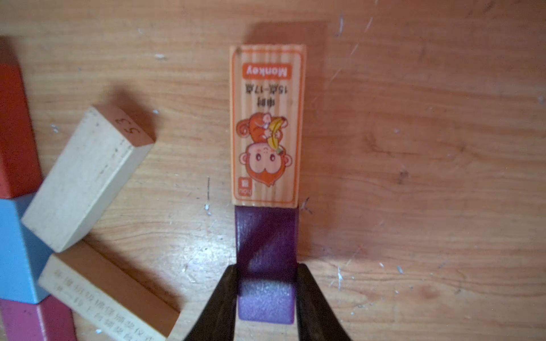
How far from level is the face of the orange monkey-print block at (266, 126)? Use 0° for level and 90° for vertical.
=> 1 degree
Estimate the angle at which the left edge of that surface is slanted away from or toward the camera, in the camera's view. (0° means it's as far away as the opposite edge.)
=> 6 degrees away from the camera
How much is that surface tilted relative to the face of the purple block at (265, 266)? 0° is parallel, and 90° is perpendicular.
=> 2 degrees
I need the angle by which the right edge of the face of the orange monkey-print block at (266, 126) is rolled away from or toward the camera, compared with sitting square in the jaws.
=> 5 degrees toward the camera
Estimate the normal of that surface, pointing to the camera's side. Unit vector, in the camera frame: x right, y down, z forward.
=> (-0.07, 0.23, -0.97)
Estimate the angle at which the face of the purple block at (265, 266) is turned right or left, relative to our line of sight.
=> 6 degrees left
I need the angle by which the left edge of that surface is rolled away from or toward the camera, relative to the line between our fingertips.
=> 4 degrees away from the camera
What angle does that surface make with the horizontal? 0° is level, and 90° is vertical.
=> 2 degrees
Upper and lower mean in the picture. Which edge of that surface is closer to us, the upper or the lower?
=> The upper edge
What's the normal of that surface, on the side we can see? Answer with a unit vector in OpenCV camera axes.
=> (-0.04, 0.21, -0.98)
